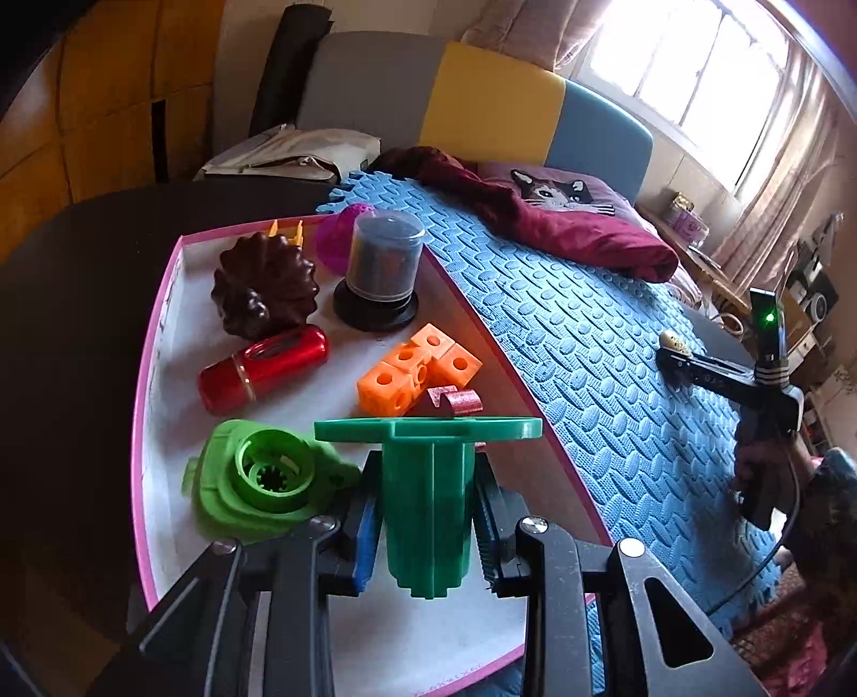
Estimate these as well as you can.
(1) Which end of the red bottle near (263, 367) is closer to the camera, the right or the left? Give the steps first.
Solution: Ends: right (325, 335); left (203, 401)
Axis, left to right (right, down, forward): [0.68, -0.41, 0.61]
Result: the left end
